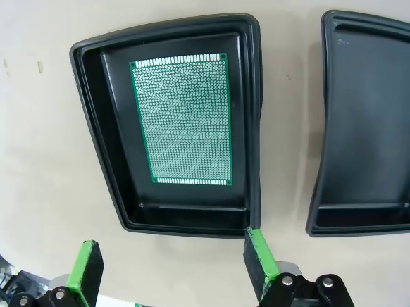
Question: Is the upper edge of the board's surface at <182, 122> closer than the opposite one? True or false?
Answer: true

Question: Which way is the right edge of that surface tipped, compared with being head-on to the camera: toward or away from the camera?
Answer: toward the camera

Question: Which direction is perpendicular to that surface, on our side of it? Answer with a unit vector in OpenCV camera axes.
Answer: (-0.14, 0.46, -0.87)

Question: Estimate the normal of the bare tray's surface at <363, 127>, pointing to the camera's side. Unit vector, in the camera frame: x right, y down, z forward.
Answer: (-0.14, 0.46, -0.88)

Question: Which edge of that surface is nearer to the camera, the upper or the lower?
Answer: the upper edge

